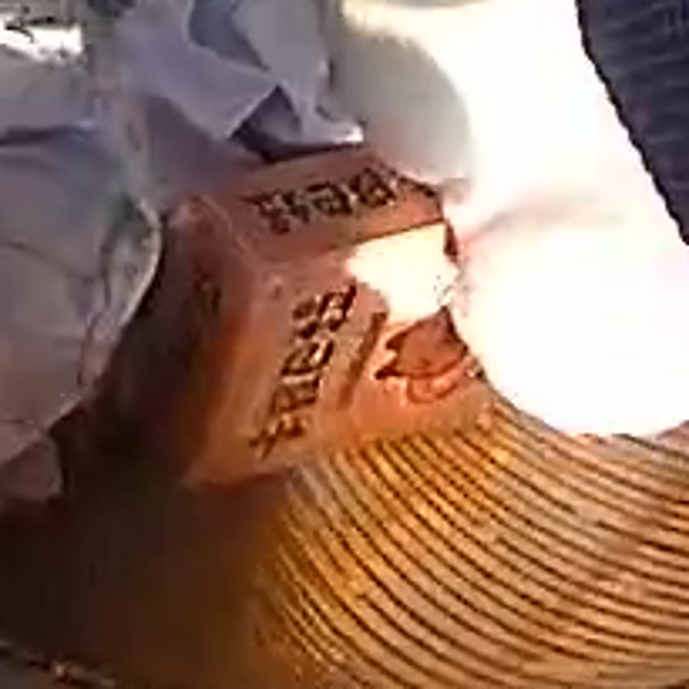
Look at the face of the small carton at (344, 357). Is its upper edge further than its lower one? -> no
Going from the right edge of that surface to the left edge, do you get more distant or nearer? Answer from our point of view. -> nearer
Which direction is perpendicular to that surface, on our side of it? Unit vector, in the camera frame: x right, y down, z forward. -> [0.53, 0.62, -0.58]
